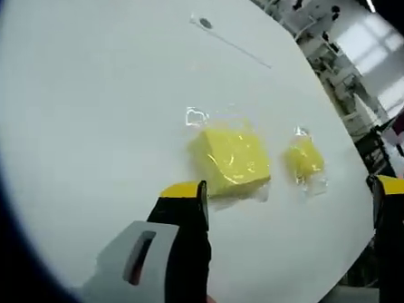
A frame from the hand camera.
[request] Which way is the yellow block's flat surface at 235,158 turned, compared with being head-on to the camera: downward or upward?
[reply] Upward
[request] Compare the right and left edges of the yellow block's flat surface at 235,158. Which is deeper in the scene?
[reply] The right edge
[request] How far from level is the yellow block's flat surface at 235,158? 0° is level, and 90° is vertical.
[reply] 3 degrees
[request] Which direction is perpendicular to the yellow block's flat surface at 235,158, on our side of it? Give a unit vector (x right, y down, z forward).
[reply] (0.44, -0.45, -0.78)
